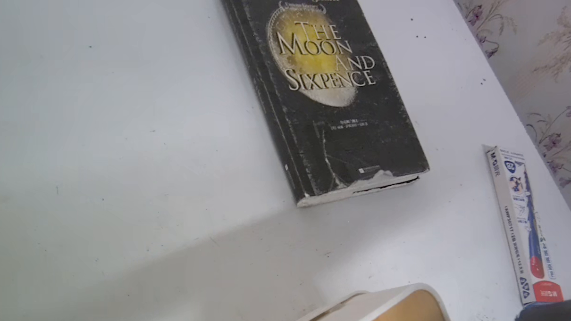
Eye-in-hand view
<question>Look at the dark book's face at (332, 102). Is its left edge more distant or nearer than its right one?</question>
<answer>nearer</answer>
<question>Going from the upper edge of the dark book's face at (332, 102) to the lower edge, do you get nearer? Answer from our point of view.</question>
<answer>yes</answer>
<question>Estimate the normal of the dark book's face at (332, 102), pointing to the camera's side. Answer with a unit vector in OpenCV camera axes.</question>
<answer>(0.34, -0.55, -0.77)</answer>
